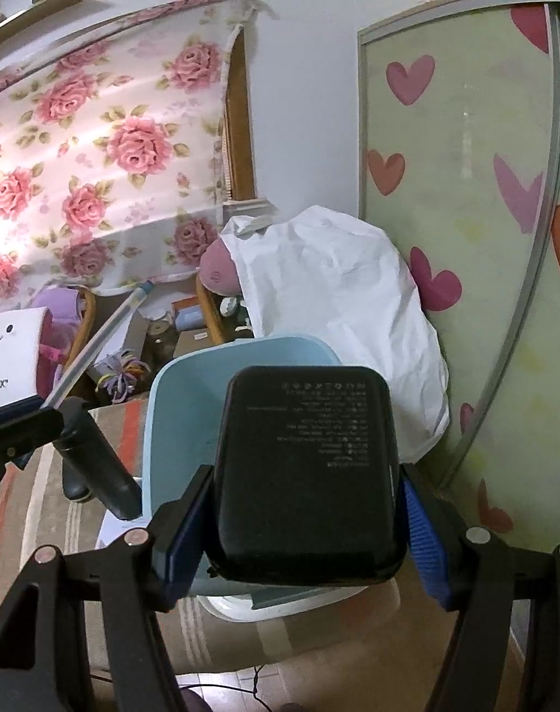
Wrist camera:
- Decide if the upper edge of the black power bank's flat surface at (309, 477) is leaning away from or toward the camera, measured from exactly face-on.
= Away.
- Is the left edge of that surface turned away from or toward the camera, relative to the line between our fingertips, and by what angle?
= Away by 2°.
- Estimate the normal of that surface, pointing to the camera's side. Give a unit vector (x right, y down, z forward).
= [-0.10, -0.60, -0.79]
